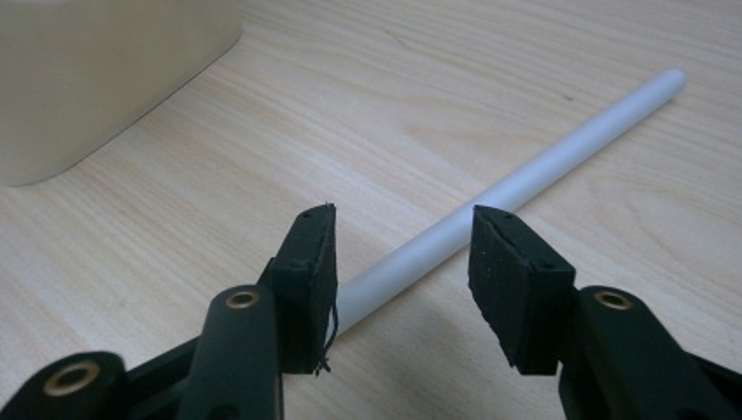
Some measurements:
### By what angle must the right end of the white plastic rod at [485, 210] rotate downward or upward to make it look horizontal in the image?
turn it down by 34 degrees

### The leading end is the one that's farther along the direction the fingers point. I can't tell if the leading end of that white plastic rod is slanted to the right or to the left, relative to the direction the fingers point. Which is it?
right

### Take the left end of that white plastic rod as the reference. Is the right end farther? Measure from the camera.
yes

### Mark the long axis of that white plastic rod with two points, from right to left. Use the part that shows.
[683, 73] and [329, 316]

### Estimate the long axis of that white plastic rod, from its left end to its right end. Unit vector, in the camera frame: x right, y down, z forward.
[0.82, -0.50, 0.30]

